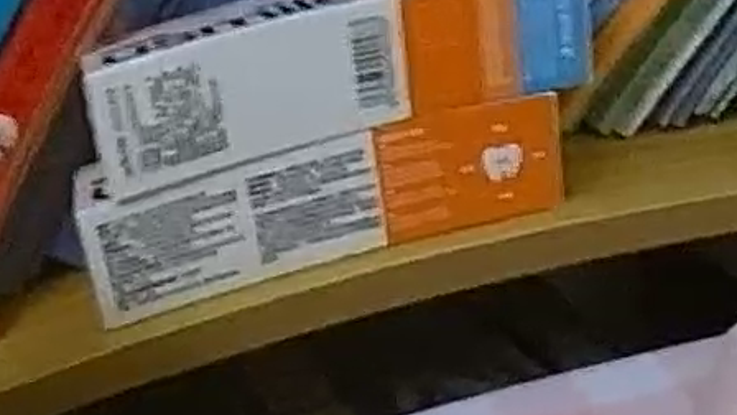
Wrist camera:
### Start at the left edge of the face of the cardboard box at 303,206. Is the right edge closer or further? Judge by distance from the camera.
Further.

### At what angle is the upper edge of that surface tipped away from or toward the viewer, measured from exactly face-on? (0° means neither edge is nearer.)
Toward the viewer by 17°.

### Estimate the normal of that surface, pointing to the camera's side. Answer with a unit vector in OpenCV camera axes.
(0.21, 0.29, -0.93)

